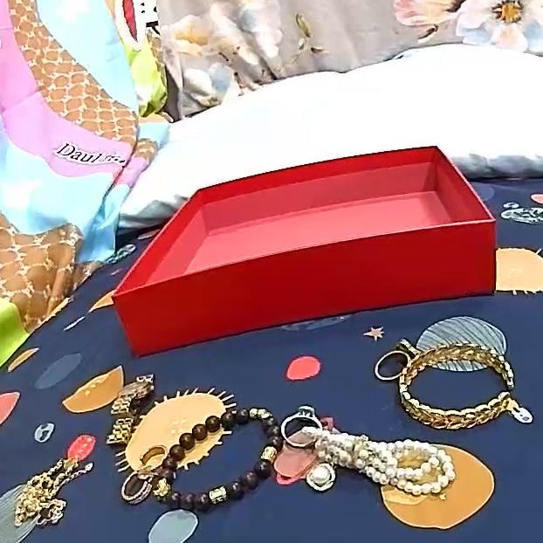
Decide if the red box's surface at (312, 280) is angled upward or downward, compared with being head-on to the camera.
down
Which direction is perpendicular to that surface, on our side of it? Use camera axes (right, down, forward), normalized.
[-0.10, 0.44, -0.89]
